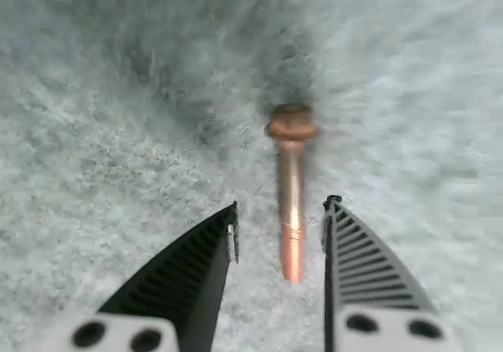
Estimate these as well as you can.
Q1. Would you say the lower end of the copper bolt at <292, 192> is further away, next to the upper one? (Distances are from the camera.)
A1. yes

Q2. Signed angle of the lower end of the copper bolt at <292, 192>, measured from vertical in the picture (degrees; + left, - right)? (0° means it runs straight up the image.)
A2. 0

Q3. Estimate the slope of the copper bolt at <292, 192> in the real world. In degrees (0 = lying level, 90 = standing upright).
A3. 6°

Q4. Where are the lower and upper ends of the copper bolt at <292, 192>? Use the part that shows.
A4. <292, 283> and <291, 104>

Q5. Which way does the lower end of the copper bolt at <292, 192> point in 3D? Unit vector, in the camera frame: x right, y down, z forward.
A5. [0.05, 0.92, 0.40]

